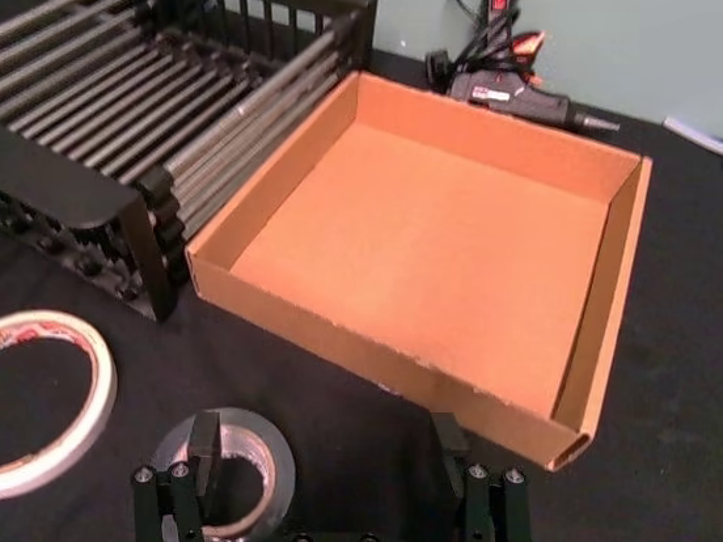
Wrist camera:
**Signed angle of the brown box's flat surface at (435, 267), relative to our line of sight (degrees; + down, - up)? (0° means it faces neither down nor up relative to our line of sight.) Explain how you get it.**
Normal (right, down, forward): [0.08, -0.63, -0.77]
Result: -41

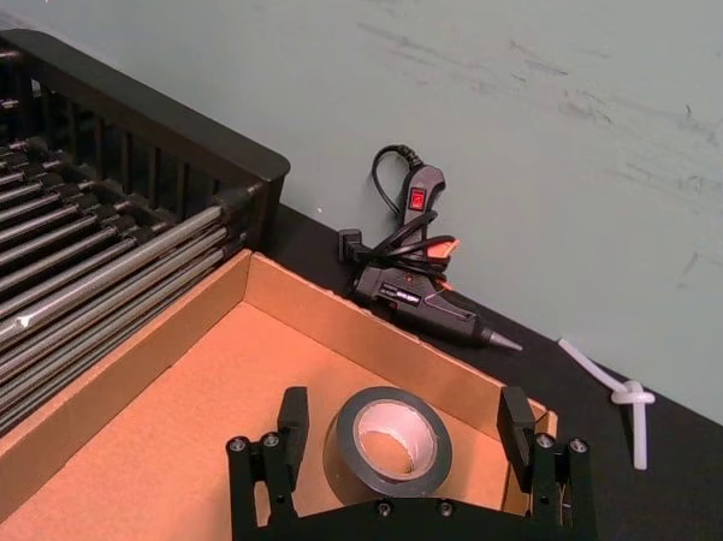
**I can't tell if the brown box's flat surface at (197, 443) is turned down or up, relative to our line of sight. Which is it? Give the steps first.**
Normal (right, down, forward): [0.27, -0.75, -0.61]
Result: Up.

